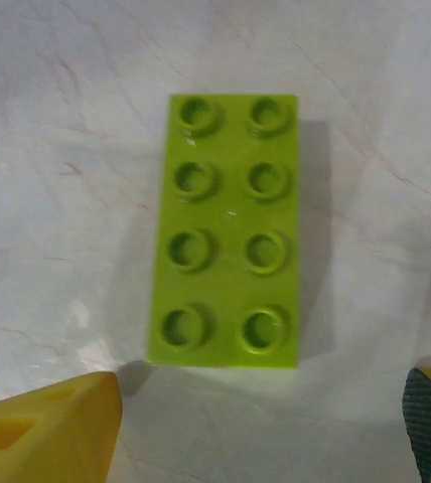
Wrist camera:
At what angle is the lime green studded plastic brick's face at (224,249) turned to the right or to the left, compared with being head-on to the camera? 5 degrees to the left
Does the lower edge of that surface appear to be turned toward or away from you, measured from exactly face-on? toward me
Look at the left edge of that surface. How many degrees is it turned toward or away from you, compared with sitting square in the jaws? 0 degrees
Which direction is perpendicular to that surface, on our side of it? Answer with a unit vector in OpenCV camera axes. [-0.11, -0.25, -0.96]
